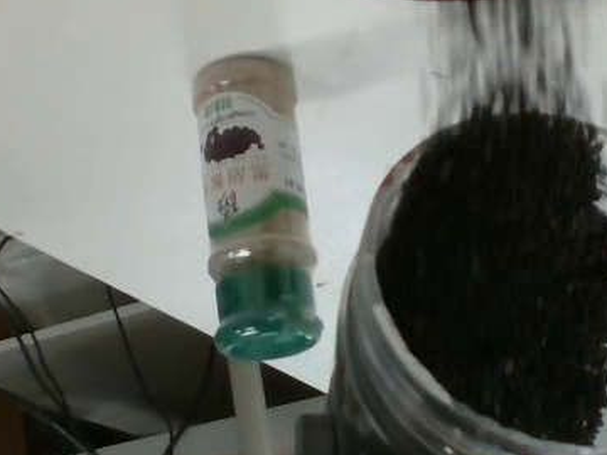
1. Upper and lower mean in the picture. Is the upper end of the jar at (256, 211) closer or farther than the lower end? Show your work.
Ends: upper (237, 56); lower (273, 359)
Axis, lower to upper (right, down, forward): (-0.12, -0.91, 0.40)
Result: Farther.
